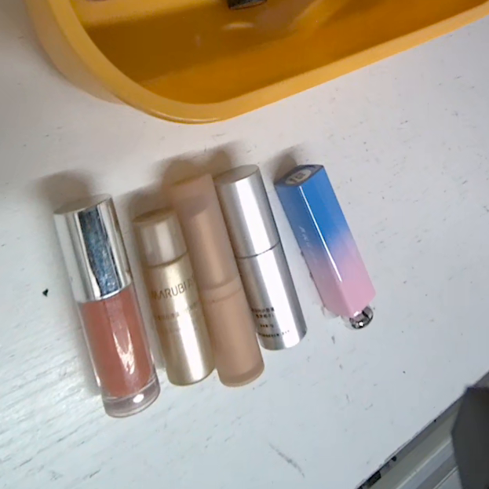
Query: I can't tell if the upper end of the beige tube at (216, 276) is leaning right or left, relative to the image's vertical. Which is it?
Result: Left.
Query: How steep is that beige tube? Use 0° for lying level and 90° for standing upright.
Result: 3°.
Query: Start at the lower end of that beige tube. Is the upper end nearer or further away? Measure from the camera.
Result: Nearer.
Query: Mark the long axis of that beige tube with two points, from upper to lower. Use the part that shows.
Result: (189, 179) and (246, 383)
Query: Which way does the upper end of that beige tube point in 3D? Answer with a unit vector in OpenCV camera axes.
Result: x=-0.27, y=-0.93, z=-0.26
